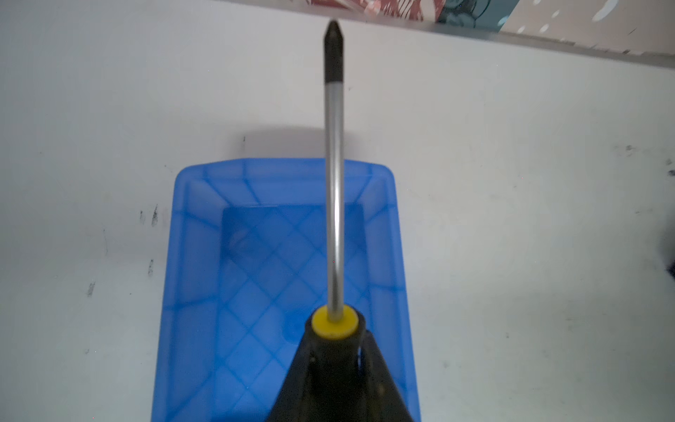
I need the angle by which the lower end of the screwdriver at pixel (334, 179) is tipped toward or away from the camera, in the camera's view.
Away from the camera by 12 degrees.
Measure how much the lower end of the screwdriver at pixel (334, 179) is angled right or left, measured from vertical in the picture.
0 degrees.
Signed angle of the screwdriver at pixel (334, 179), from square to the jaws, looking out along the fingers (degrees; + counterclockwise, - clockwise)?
0
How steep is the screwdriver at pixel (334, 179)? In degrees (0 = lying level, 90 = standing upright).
30 degrees.
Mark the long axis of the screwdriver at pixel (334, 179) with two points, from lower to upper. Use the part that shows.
(335, 321) and (333, 19)
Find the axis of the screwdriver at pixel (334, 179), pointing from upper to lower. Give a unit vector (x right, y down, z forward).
[0.00, 0.96, 0.27]
